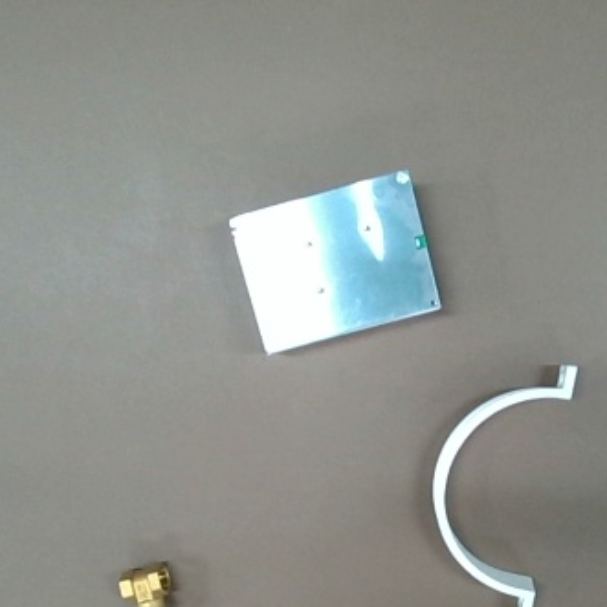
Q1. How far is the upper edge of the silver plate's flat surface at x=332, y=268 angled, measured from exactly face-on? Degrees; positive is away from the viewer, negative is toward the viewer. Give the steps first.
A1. Normal (right, down, forward): x=-0.10, y=-0.01, z=-0.99
Result: 3

